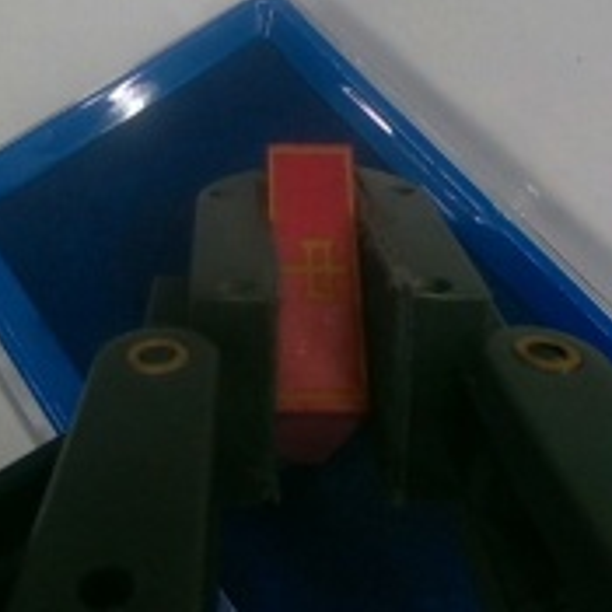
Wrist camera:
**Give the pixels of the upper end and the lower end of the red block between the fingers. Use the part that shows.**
x=310, y=143 and x=327, y=459

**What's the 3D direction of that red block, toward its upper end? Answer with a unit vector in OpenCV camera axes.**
(-0.04, -0.94, 0.34)

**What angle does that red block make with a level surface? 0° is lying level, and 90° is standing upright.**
2°.

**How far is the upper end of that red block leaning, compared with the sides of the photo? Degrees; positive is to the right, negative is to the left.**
-3

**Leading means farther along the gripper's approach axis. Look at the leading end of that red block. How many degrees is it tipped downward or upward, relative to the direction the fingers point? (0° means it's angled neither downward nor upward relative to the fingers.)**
Up by 43°.

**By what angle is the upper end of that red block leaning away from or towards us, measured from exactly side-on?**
Away by 22°.

